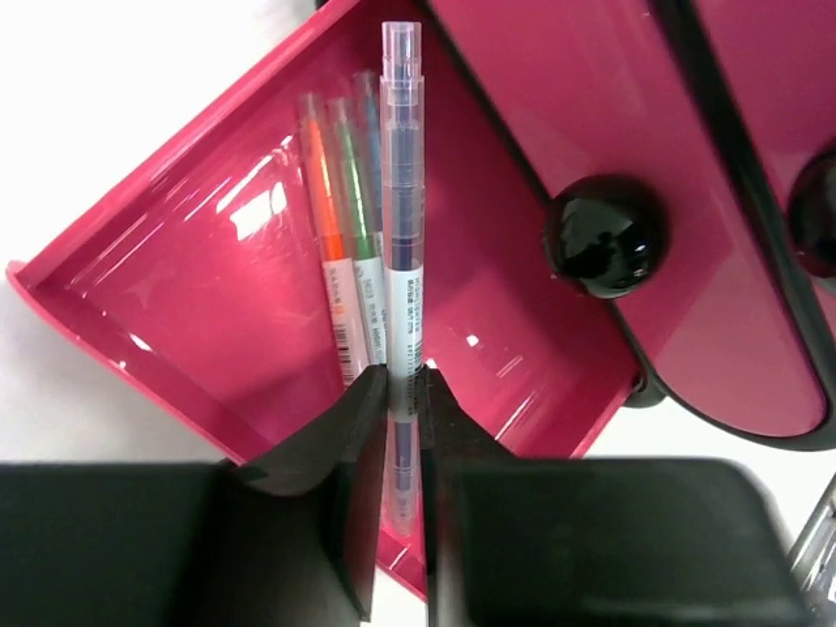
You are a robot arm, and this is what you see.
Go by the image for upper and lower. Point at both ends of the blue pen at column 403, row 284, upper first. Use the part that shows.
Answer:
column 401, row 22 and column 404, row 533
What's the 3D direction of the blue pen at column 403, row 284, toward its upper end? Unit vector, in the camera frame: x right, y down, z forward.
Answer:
(0.01, -0.90, -0.44)
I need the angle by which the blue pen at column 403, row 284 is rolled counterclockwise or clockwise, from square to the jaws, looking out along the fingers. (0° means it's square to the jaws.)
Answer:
1 deg clockwise
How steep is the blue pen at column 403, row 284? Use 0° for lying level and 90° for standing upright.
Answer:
21 deg
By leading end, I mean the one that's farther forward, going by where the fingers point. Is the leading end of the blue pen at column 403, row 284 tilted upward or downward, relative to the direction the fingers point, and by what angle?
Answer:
66 deg upward
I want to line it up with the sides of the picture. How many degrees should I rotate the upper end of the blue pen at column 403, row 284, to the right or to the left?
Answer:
0 deg
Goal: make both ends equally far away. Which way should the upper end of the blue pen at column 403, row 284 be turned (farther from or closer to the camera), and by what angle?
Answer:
turn it 29 deg farther from the camera
